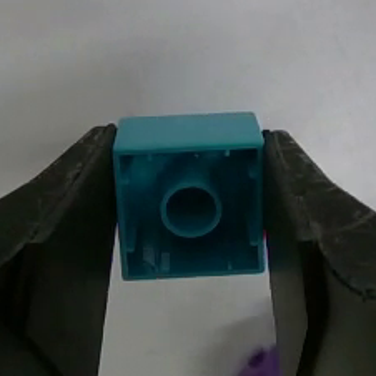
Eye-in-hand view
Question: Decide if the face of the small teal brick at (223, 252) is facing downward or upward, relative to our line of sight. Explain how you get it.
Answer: Normal (right, down, forward): [0.04, 0.39, -0.92]
Result: Downward

